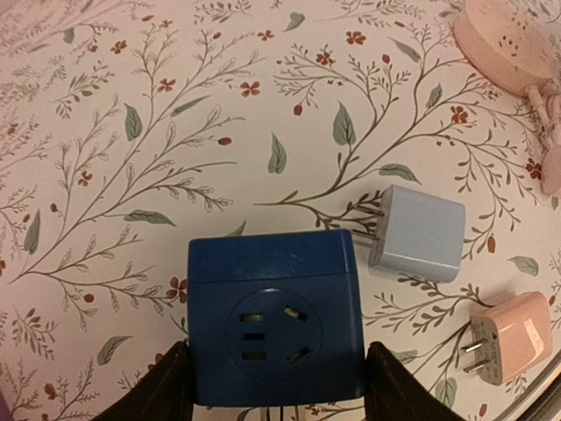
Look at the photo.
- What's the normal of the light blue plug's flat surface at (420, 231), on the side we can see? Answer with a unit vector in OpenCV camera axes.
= x=-0.05, y=-0.26, z=-0.97
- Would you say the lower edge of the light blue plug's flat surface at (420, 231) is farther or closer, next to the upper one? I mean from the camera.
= closer
